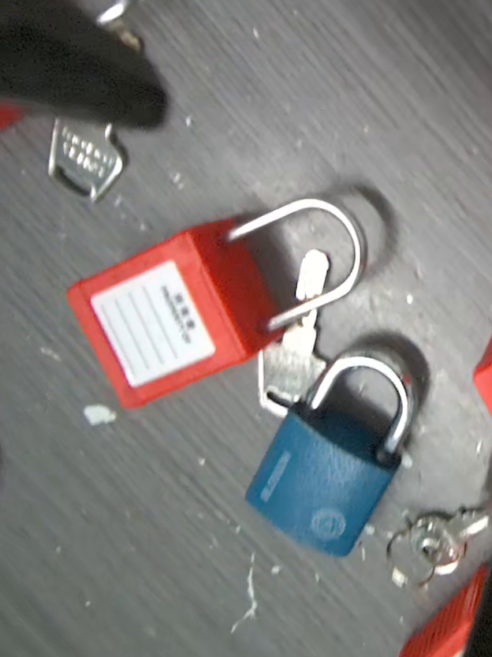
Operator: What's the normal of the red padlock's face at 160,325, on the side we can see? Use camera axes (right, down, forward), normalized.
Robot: (-0.55, 0.33, -0.77)
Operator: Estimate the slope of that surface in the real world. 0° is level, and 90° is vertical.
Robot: 1 degree
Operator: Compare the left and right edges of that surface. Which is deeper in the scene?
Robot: the left edge
